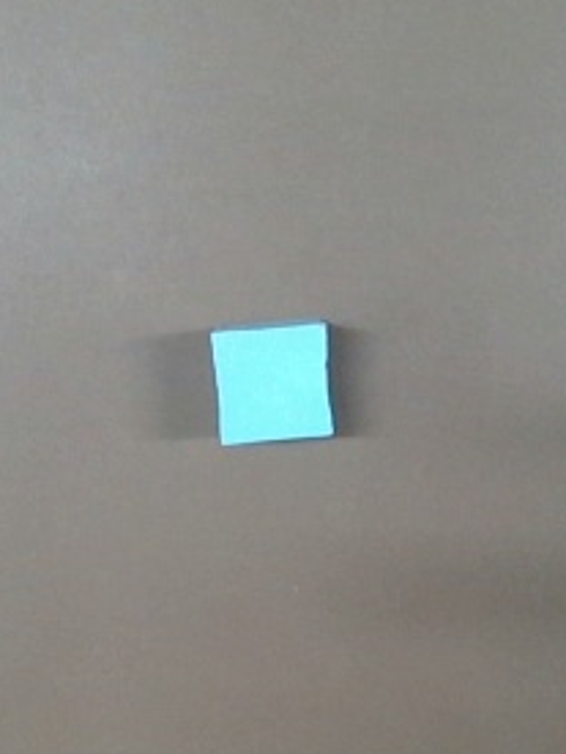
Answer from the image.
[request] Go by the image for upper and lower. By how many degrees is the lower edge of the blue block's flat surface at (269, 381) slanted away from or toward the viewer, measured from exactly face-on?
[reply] 4° away
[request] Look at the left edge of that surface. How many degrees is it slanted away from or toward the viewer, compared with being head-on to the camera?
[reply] 3° away
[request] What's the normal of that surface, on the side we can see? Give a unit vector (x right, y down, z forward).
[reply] [-0.04, 0.07, -1.00]
